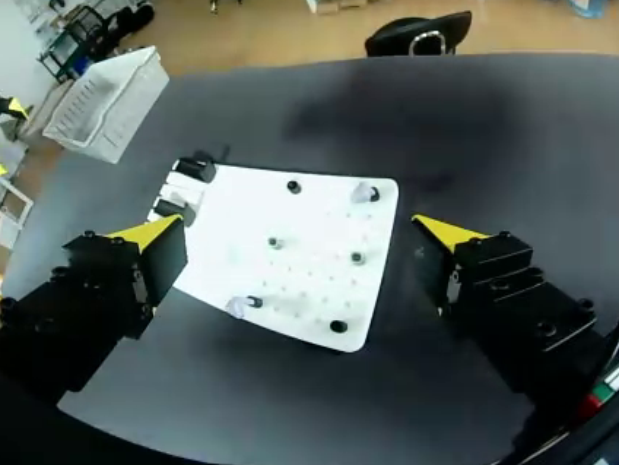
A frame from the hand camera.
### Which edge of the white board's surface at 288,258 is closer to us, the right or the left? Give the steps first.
Normal (right, down, forward): (-0.36, -0.33, -0.88)
Result: Right

